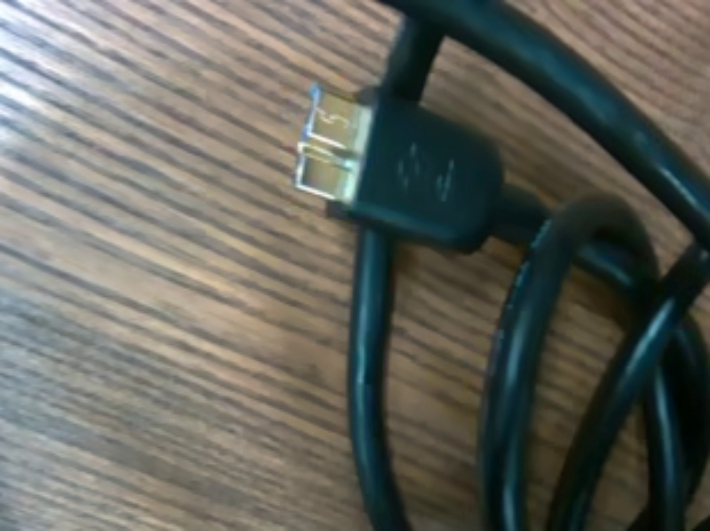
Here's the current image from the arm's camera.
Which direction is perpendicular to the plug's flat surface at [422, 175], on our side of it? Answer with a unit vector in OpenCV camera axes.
x=0.27, y=0.07, z=-0.96

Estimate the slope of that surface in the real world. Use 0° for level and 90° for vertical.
5 degrees.

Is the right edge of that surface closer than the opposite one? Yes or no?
No.

